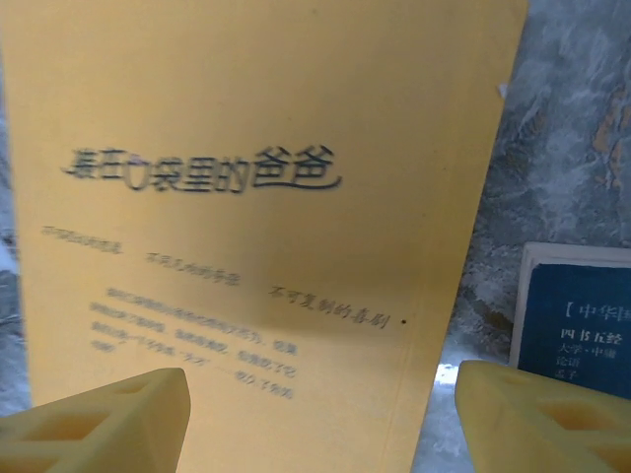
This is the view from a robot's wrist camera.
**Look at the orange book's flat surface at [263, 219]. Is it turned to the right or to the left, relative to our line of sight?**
left

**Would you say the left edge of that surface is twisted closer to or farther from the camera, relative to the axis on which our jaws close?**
farther

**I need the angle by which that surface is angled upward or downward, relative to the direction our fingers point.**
up by 12 degrees

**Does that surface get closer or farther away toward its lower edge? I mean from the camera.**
farther away

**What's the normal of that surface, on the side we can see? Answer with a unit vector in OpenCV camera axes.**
[-0.33, 0.23, -0.91]

